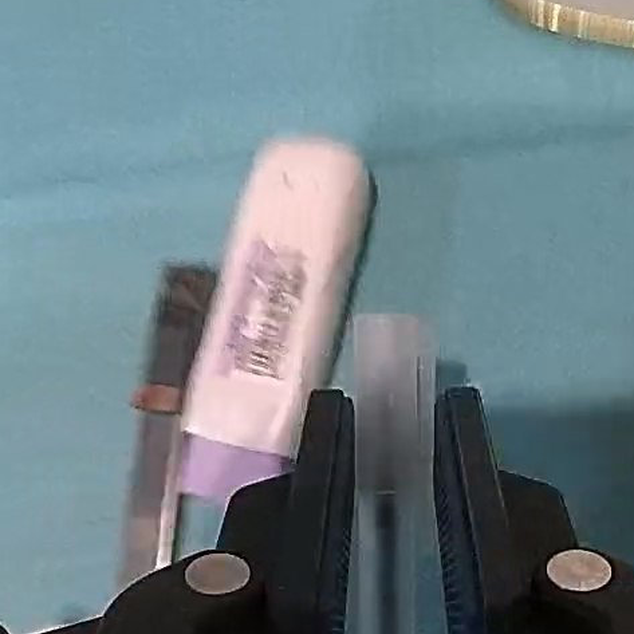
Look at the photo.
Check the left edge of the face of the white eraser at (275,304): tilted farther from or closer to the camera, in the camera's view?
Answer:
farther from the camera
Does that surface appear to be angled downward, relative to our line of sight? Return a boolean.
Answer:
false
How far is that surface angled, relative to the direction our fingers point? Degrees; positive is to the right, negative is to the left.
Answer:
-7
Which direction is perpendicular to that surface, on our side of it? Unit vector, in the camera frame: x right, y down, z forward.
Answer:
[-0.18, -0.27, -0.95]
